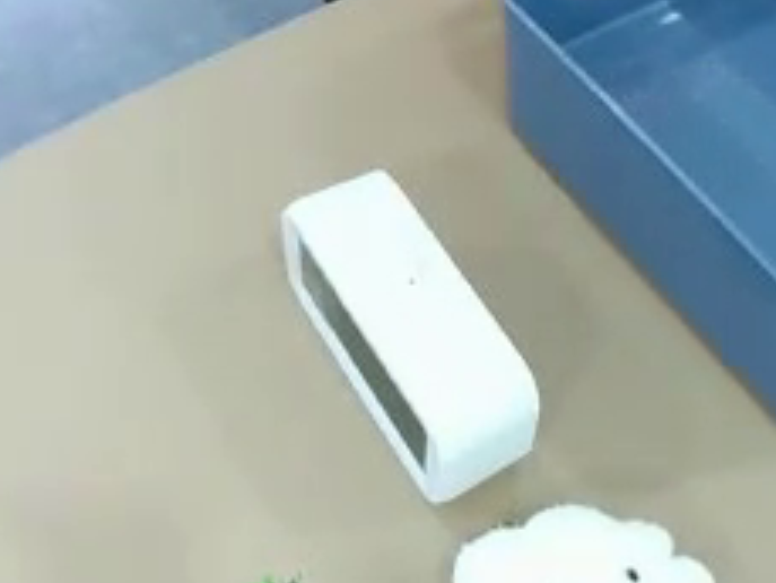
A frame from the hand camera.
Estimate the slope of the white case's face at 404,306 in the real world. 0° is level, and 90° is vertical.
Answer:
1 deg.
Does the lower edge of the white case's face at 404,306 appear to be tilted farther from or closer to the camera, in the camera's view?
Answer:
Closer.
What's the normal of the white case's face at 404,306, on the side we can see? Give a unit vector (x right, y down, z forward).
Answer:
(-0.03, -0.53, -0.85)
